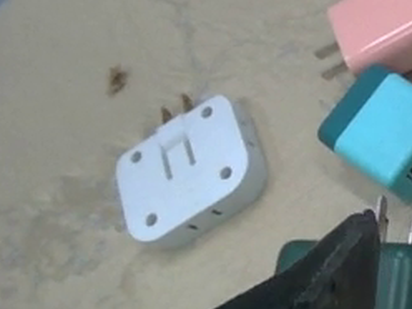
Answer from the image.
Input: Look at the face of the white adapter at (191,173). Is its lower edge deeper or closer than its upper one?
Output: Closer
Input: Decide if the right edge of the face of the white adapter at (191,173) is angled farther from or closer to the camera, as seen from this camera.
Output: Closer
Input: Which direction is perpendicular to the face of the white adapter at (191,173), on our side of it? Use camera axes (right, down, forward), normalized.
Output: [-0.60, -0.38, -0.70]
